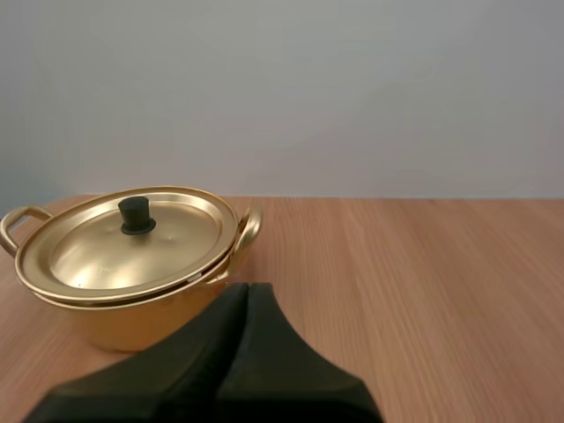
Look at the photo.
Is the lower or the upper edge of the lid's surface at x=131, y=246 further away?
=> Upper
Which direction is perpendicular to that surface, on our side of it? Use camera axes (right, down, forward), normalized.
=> (-0.02, -0.87, -0.49)
